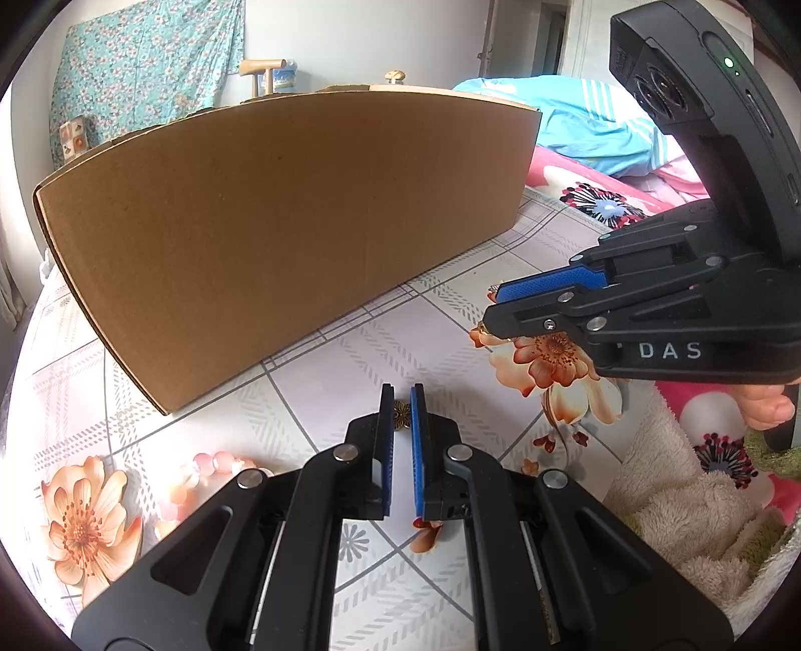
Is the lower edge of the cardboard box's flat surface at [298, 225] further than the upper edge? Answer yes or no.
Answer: yes
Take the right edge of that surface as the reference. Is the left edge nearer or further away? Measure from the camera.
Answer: nearer
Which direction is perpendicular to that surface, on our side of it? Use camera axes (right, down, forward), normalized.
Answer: (0.68, 0.58, -0.45)
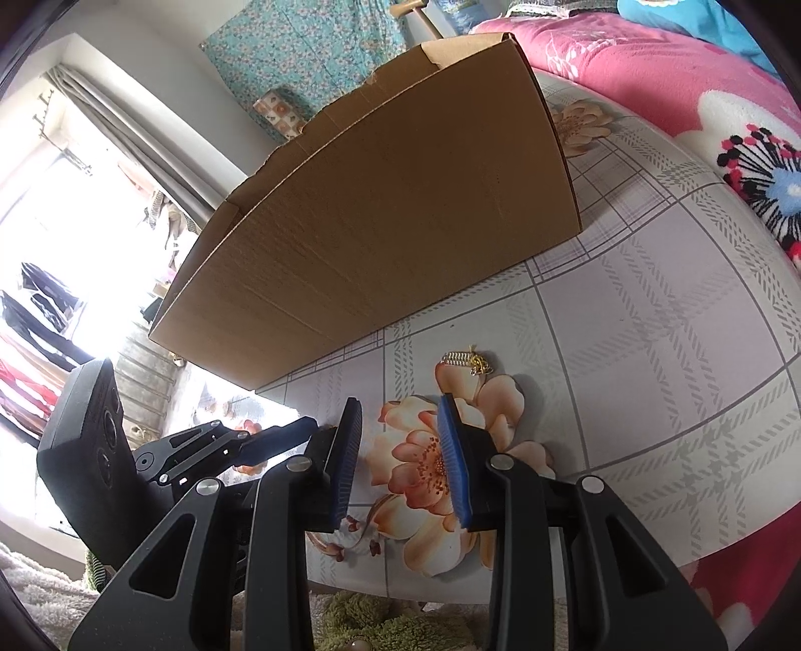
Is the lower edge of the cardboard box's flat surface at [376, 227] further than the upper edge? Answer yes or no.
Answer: yes
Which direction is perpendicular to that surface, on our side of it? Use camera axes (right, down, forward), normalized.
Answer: (0.10, 0.80, -0.59)
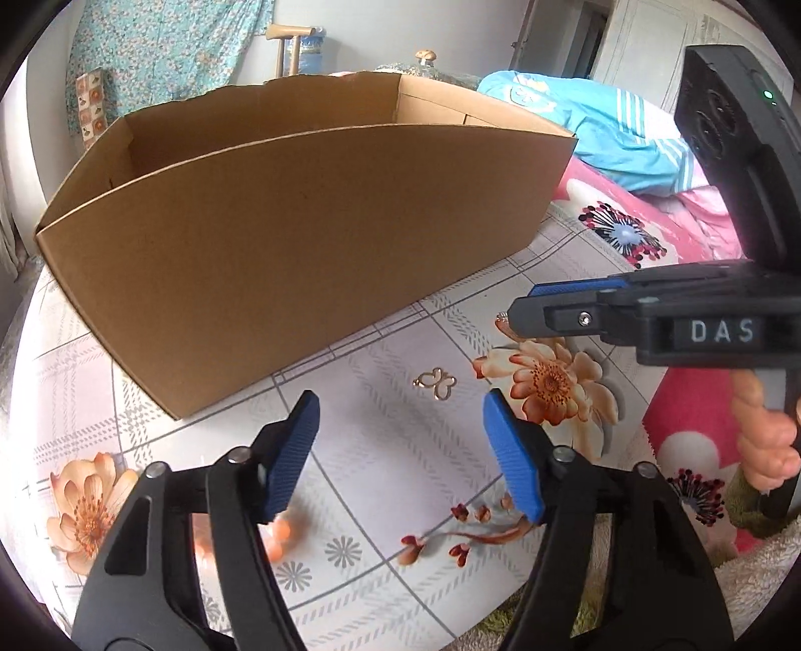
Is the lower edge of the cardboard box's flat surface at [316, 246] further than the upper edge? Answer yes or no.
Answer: yes
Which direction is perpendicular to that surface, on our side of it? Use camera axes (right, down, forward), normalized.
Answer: (0.60, 0.70, -0.39)
